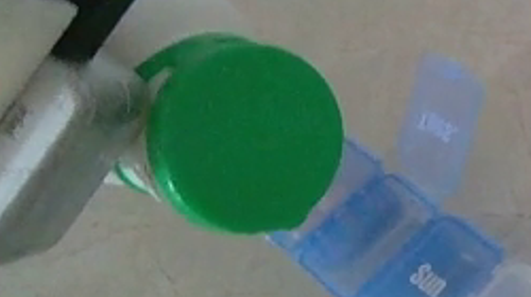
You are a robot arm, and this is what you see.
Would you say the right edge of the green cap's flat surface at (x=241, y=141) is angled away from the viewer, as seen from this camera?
Yep
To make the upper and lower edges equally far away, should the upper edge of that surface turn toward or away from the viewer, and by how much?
Turn it 6 deg away from the viewer
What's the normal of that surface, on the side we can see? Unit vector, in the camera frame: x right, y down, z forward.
(0.47, 0.10, -0.88)
